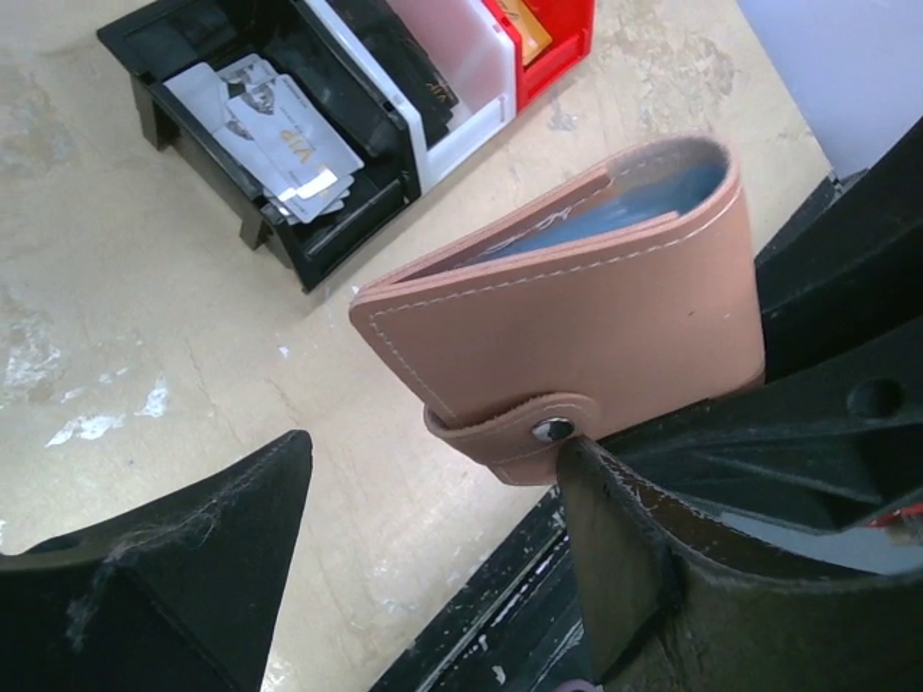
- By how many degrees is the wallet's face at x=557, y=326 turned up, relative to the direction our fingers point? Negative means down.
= -8
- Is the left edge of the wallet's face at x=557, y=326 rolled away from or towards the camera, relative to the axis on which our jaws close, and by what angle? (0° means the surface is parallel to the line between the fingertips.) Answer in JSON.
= {"direction": "towards", "degrees": 2}
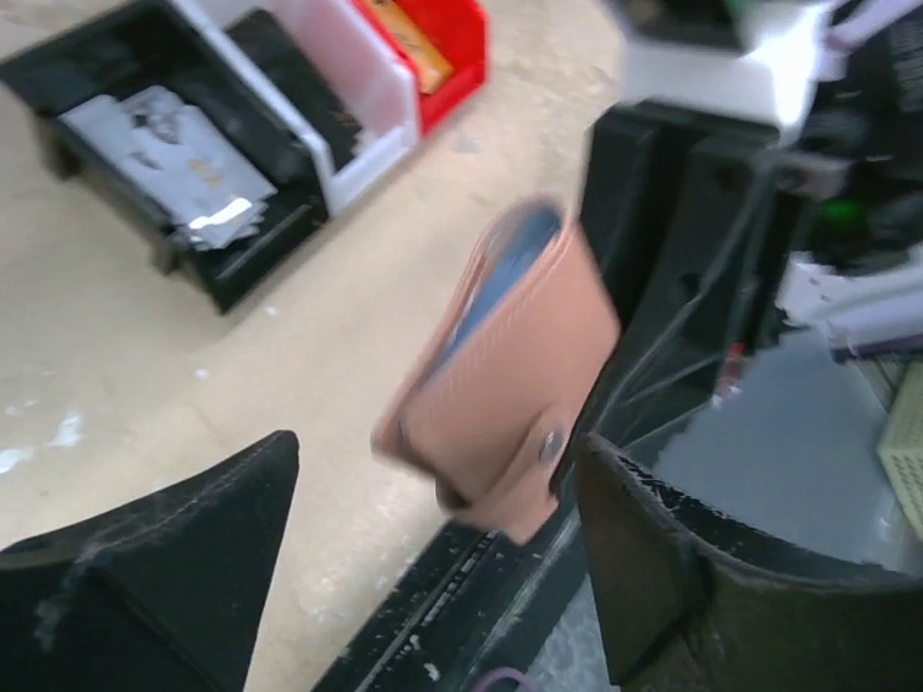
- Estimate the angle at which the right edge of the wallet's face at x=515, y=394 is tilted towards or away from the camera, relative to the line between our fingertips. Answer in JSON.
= {"direction": "away", "degrees": 44}
